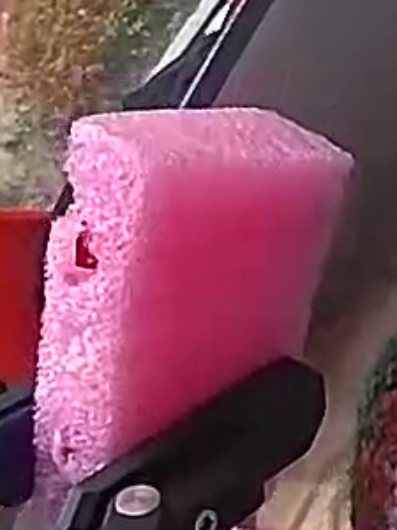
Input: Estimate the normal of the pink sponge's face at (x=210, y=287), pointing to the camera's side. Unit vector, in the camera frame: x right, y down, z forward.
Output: x=0.52, y=0.36, z=-0.77
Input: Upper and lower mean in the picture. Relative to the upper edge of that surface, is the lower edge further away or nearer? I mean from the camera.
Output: Further away
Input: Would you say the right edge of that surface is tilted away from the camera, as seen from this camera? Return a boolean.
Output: True
